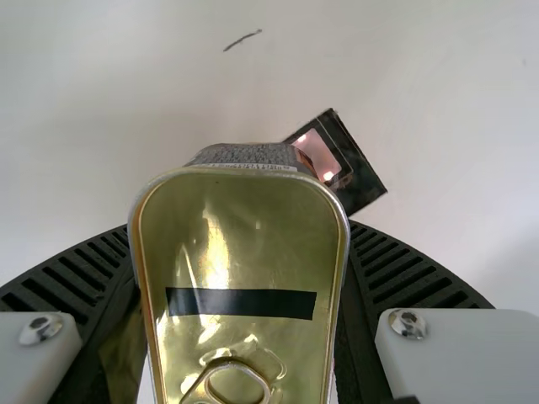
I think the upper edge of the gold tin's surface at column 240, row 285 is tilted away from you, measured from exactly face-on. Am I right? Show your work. Normal (right, down, forward): [0.01, 0.27, -0.96]
Result: no
